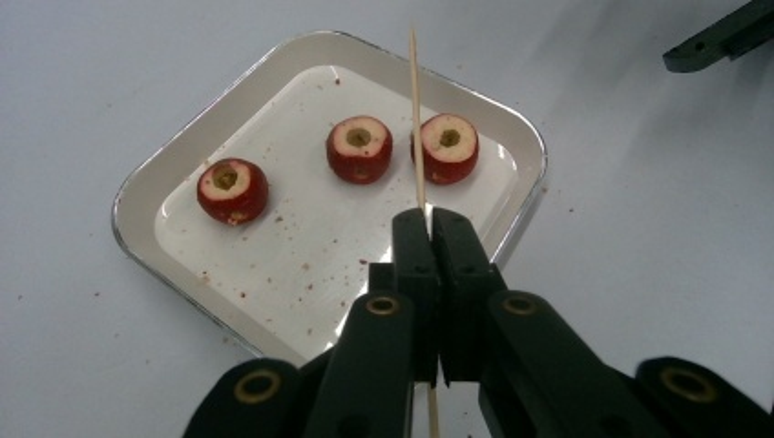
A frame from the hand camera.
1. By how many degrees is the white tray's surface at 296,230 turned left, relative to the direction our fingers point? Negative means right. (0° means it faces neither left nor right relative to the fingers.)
1
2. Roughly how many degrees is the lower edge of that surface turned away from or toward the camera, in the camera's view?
26 degrees toward
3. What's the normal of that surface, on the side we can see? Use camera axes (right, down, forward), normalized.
(-0.01, -0.46, -0.89)
